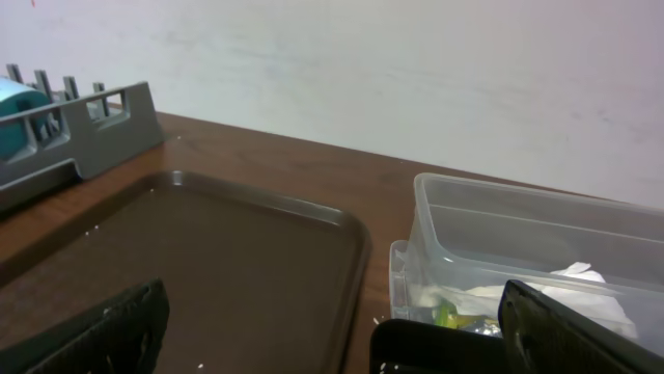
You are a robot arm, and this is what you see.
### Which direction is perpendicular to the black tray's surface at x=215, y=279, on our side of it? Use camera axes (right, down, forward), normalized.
(0.13, -0.86, -0.49)

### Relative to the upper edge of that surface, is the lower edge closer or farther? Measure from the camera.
Closer

